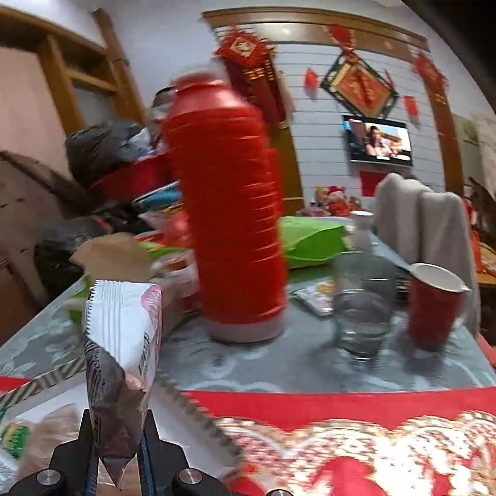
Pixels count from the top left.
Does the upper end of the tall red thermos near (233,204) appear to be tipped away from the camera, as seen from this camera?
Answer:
No
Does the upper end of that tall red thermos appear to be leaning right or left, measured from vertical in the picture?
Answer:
Left
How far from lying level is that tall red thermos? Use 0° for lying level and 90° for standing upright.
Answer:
90°
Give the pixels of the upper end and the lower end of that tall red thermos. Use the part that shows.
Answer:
(194,72) and (251,343)
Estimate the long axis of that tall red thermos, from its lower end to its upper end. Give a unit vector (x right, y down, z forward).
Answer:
[-0.11, -0.95, -0.27]
